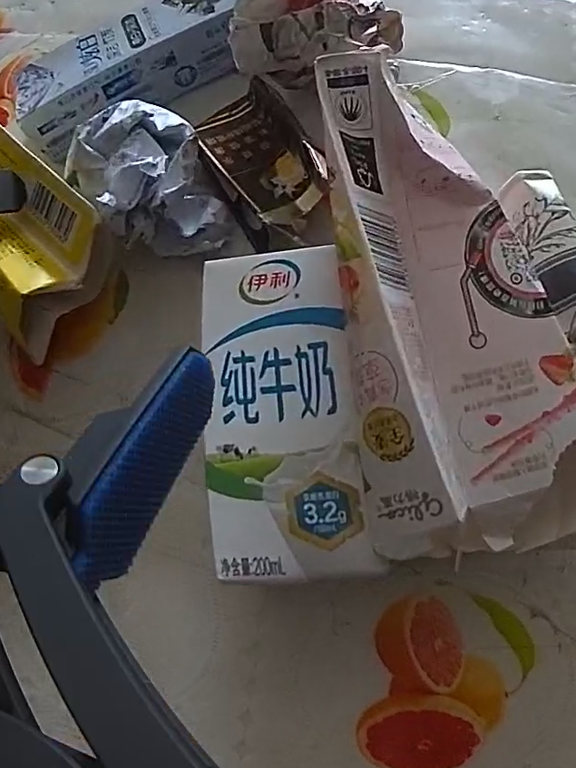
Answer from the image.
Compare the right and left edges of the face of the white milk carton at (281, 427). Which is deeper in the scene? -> the left edge
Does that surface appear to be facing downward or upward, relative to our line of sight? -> up
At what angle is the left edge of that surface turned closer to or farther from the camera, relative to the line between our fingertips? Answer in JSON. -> {"direction": "none", "degrees": 0}
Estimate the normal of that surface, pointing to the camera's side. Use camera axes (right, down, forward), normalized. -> (-0.23, -0.26, -0.94)
